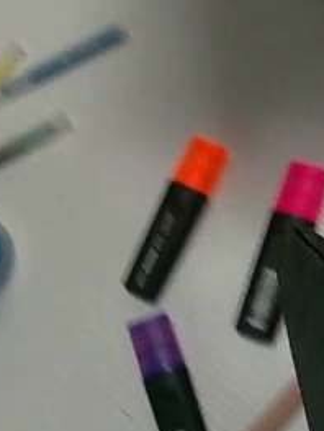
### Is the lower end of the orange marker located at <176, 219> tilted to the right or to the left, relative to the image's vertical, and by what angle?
To the left by 28 deg.

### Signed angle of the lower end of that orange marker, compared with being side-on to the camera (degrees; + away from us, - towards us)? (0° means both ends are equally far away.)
-5

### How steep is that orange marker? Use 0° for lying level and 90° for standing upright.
1 deg.

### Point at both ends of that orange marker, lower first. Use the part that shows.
<136, 296> and <216, 143>

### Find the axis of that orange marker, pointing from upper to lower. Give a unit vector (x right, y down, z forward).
[-0.46, 0.88, -0.08]

